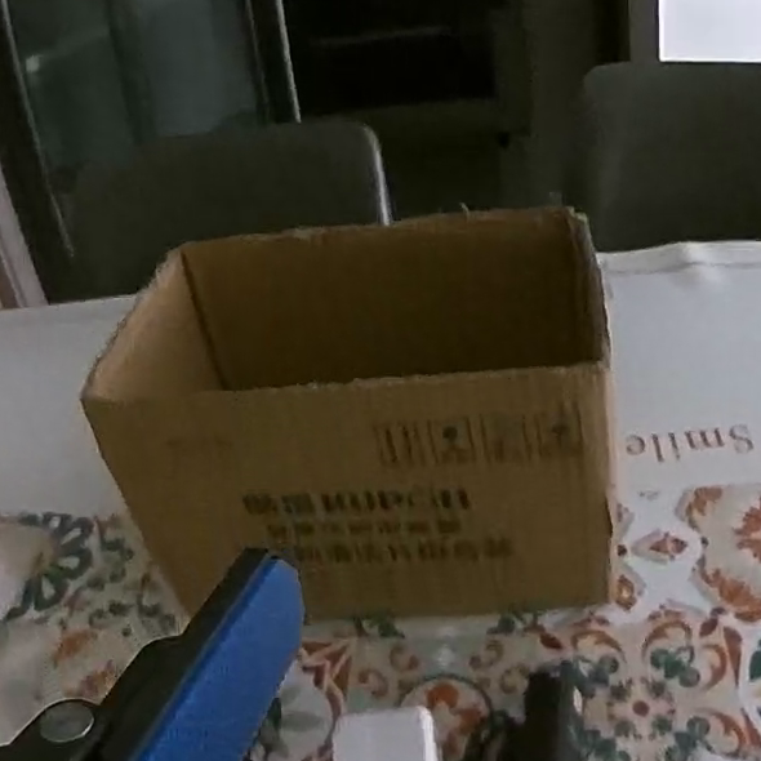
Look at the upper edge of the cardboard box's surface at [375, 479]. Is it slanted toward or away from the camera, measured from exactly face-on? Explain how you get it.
Normal (right, down, forward): [-0.13, 0.61, -0.78]
Result: Toward
